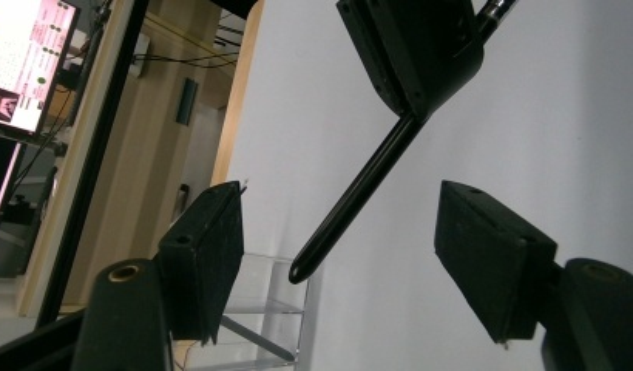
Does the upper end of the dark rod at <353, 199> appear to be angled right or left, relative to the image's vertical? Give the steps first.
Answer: Ends: upper <415, 114>; lower <292, 281>
Result: right
